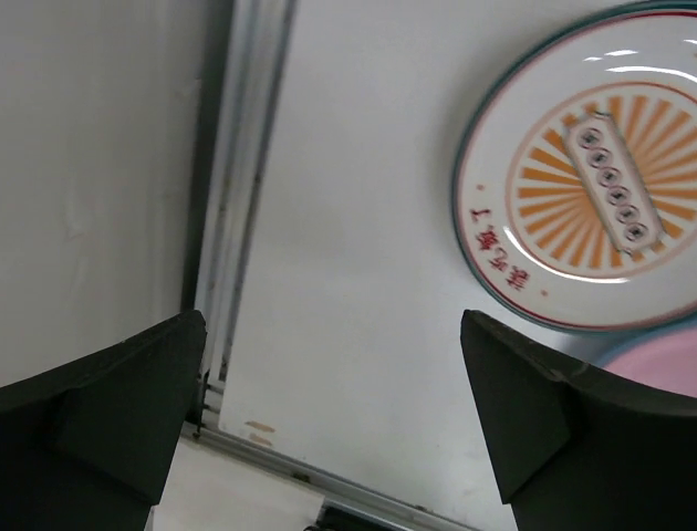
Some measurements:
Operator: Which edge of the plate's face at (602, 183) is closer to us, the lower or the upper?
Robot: Upper
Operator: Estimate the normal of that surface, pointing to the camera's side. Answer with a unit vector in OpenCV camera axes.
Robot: x=-0.21, y=0.38, z=-0.90
